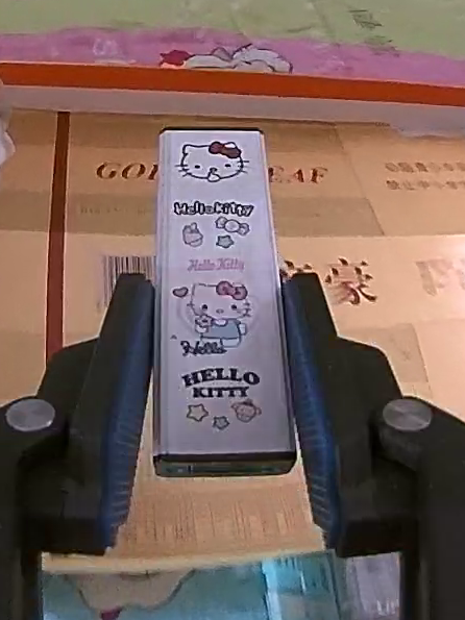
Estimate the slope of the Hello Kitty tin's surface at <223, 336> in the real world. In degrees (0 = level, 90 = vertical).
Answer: 9°.
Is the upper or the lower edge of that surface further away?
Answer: Upper.
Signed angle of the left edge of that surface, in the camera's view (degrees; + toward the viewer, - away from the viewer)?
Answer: 3
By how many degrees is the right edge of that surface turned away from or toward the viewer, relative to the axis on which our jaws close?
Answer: 2° away.
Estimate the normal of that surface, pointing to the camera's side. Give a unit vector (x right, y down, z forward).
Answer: (0.07, -0.42, -0.90)
